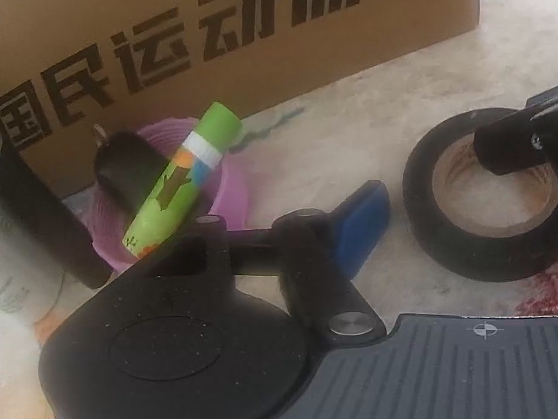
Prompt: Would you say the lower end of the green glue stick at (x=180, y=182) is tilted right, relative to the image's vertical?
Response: Nope

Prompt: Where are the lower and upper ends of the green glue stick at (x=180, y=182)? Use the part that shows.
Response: (x=135, y=256) and (x=230, y=111)

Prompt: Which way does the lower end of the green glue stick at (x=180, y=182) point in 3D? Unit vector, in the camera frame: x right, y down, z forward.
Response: [-0.55, 0.83, -0.07]

